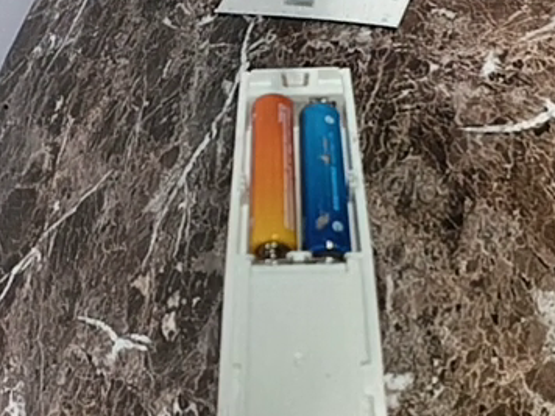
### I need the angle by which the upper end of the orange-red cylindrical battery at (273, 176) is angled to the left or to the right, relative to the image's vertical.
1° left.

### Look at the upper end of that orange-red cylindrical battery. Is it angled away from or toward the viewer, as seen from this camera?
Away.

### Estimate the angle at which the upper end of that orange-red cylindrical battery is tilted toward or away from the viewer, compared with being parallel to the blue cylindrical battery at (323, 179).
0°.

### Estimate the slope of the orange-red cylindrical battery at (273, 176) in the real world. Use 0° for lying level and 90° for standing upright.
11°.

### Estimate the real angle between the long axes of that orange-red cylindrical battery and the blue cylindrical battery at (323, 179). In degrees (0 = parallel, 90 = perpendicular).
3°.

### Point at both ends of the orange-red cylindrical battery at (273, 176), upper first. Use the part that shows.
(271, 95) and (275, 257)

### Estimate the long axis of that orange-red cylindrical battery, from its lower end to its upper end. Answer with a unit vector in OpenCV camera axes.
[-0.02, -0.81, 0.59]

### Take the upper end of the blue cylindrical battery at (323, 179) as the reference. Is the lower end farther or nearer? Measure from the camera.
Nearer.

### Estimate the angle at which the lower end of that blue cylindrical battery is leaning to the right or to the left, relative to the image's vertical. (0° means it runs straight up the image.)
2° right.

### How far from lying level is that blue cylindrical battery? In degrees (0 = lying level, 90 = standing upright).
12°.

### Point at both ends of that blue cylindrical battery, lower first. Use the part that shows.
(325, 257) and (321, 102)

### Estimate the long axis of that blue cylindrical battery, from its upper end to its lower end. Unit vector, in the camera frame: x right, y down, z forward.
[-0.03, 0.81, -0.59]

